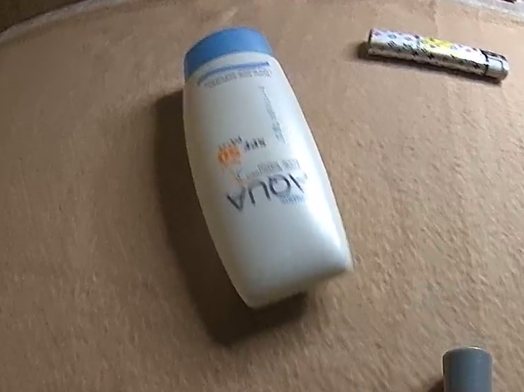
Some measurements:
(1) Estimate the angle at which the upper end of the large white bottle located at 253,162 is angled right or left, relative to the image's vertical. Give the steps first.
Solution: Ends: upper 225,27; lower 293,296
Result: Left by 14 deg
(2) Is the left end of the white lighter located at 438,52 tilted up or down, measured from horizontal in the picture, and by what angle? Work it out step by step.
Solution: Ends: left 367,40; right 508,70
Result: Up by 12 deg
